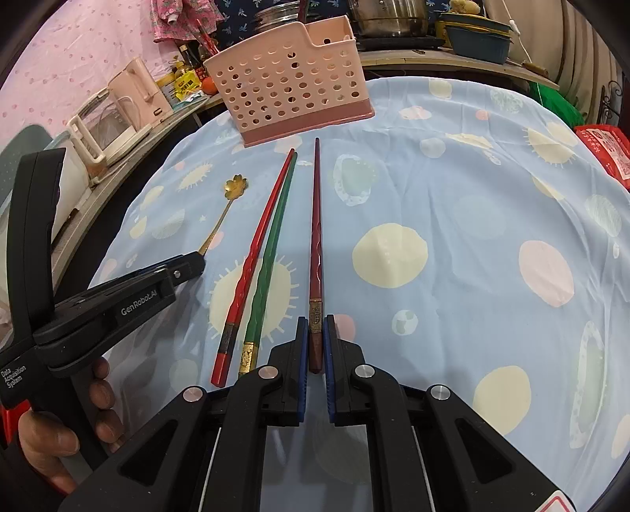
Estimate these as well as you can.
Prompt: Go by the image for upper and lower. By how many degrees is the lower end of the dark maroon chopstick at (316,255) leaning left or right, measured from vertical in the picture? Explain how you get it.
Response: Ends: lower (315,373); upper (317,138)
Result: left by 1 degree

